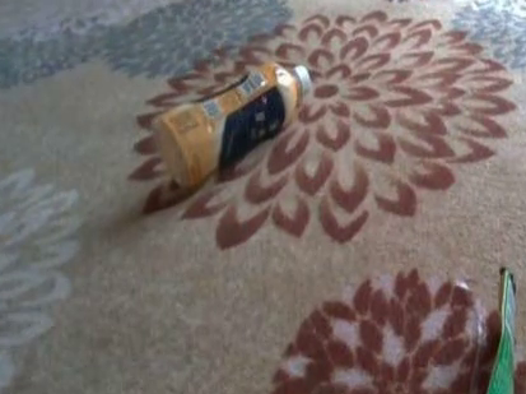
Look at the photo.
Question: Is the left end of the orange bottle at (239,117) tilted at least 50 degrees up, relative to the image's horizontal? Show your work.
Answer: Ends: left (165,163); right (309,75)
Result: no

